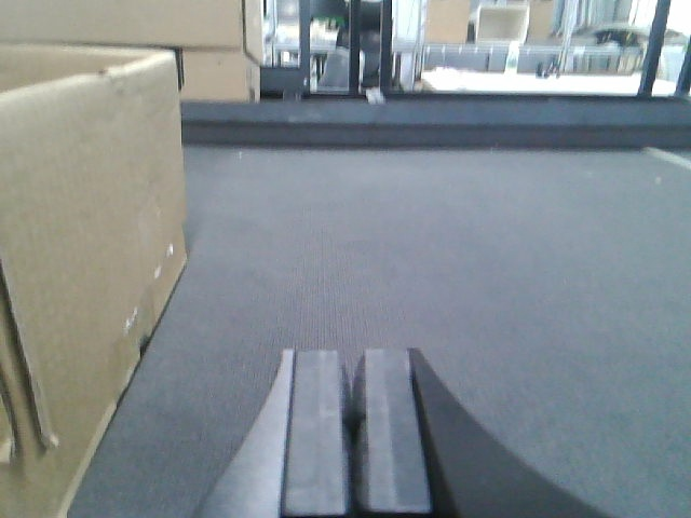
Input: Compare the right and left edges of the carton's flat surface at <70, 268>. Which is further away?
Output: The right edge.
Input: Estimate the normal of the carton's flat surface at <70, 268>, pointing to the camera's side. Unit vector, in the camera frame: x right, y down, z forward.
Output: (1.00, 0.04, 0.07)
